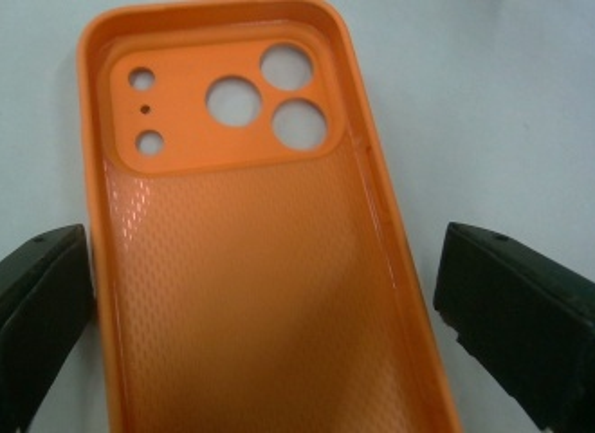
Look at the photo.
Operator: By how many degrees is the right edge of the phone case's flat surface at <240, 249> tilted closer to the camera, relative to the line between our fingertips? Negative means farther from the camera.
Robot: -5
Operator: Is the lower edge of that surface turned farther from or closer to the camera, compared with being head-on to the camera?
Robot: closer
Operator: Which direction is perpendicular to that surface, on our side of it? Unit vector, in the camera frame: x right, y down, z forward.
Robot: x=0.26, y=-0.25, z=-0.93
